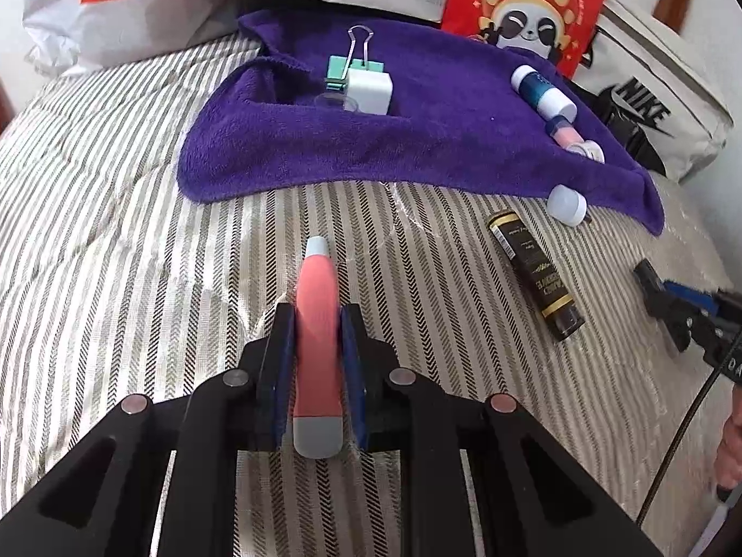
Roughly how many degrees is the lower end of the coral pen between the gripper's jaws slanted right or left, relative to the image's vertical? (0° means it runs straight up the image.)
1° left.
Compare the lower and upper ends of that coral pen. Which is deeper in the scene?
Upper.
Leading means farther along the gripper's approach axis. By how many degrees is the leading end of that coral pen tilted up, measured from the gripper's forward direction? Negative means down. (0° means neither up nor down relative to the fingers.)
43
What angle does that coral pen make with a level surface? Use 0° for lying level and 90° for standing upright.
6°.
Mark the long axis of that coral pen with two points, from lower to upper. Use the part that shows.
(316, 459) and (319, 236)
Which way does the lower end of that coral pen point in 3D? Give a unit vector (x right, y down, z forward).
x=0.06, y=0.92, z=-0.40
